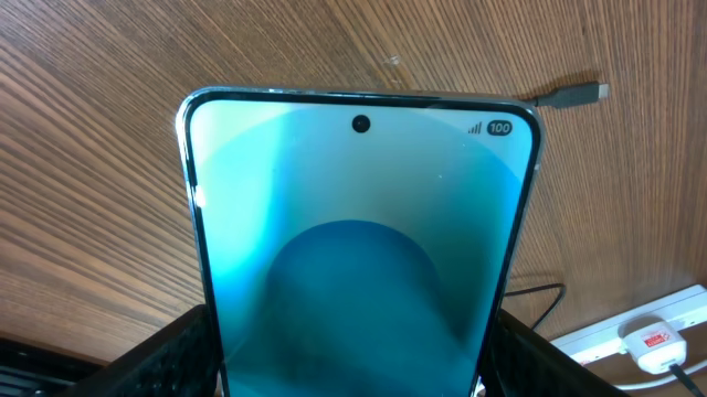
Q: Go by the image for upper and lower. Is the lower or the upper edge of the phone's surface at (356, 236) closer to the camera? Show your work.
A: Normal (right, down, forward): x=-0.03, y=0.39, z=-0.92
Result: Upper
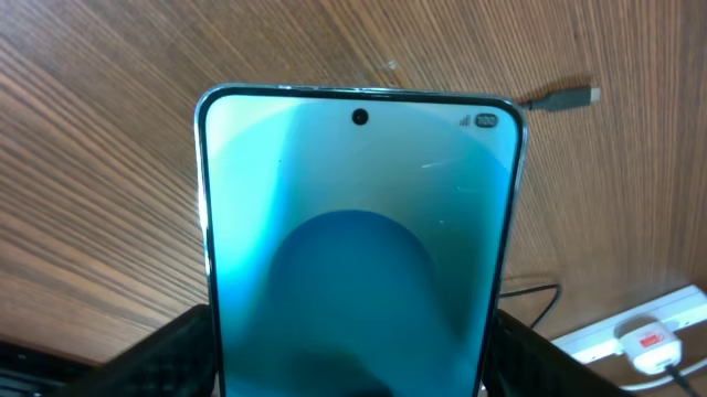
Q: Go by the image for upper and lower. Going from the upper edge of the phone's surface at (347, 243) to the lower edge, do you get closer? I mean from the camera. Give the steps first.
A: Normal (right, down, forward): x=-0.01, y=0.29, z=-0.96
Result: No
